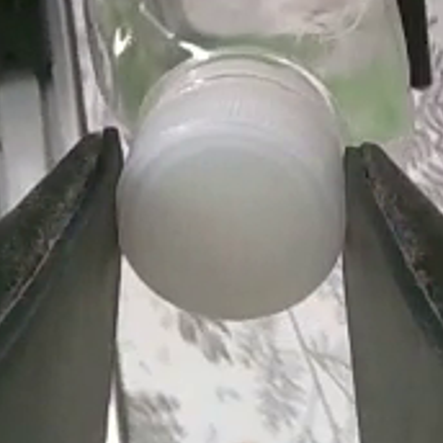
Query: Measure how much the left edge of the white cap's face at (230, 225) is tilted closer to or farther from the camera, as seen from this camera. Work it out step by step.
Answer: Normal (right, down, forward): x=-0.01, y=0.53, z=-0.85
Result: 0 degrees.
